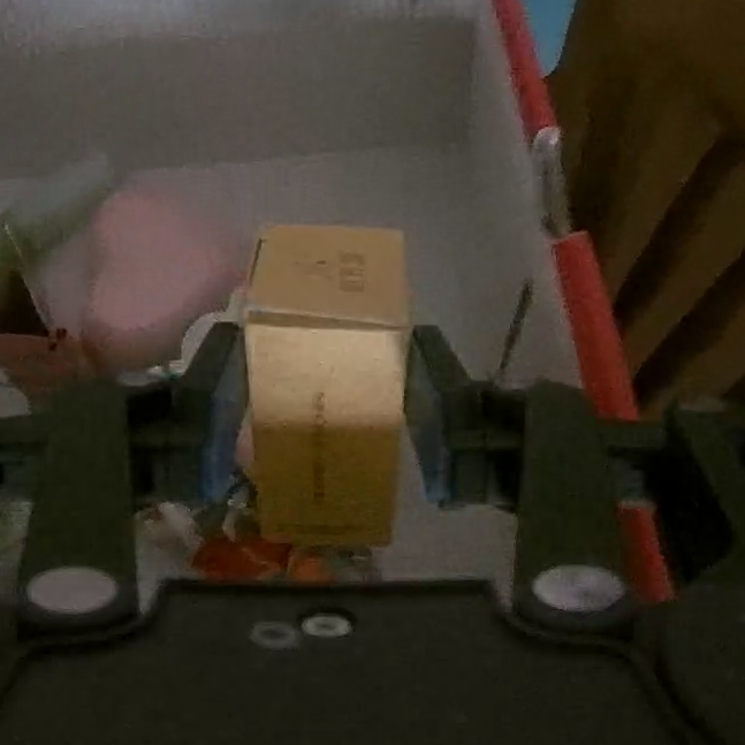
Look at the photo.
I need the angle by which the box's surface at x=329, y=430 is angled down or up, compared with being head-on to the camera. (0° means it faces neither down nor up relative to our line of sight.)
Down by 44 deg.

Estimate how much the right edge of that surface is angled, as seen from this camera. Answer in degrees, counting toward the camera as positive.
3

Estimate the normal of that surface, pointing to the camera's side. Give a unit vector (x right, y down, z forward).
[0.01, 0.64, -0.77]

